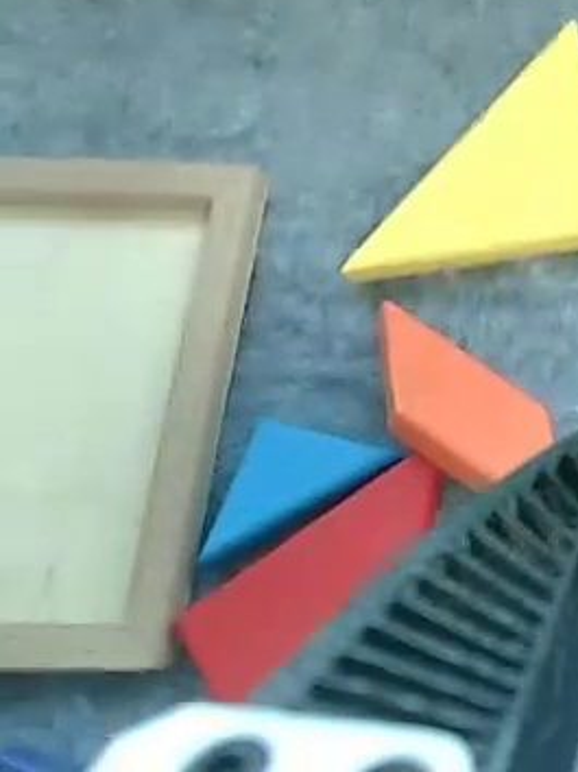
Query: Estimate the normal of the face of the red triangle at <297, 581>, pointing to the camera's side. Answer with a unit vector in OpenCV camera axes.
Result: [-0.30, -0.25, -0.92]
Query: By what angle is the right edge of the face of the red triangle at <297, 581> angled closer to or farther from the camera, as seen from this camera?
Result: closer by 17 deg
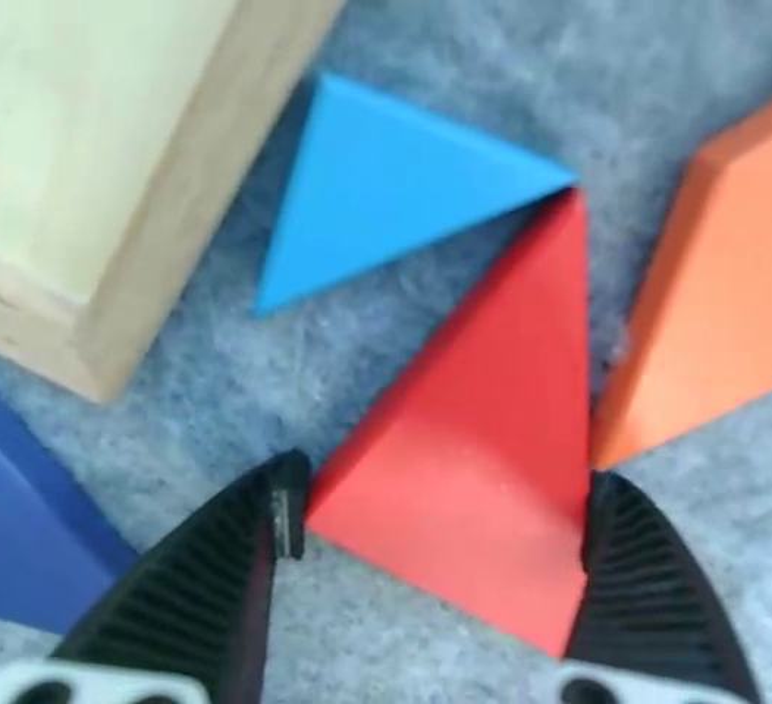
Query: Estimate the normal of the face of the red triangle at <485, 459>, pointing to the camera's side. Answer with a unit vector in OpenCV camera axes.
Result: [0.01, 0.48, -0.88]
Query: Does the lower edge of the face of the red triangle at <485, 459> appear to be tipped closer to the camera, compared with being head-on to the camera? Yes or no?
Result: no
